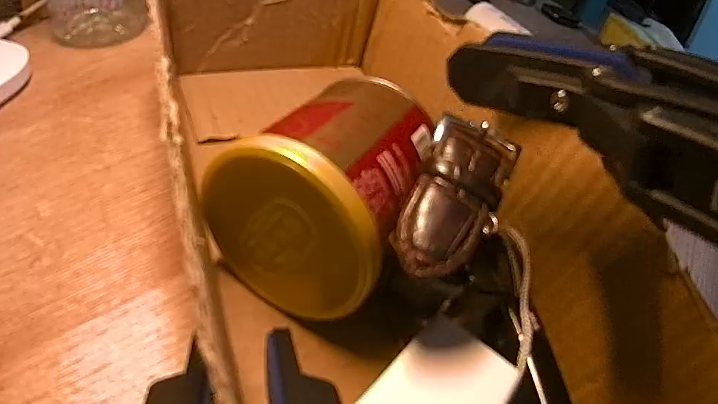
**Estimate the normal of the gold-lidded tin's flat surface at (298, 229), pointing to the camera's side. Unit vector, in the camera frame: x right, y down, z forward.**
[-0.40, 0.49, -0.78]

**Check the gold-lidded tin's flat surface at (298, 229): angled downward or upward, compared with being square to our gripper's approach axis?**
down

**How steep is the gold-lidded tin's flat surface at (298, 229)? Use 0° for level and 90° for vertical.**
85°

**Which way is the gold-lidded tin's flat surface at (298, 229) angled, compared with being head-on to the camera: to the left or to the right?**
left

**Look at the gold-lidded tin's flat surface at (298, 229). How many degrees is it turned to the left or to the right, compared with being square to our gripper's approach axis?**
40° left

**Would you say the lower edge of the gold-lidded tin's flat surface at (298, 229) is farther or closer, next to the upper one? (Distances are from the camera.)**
farther

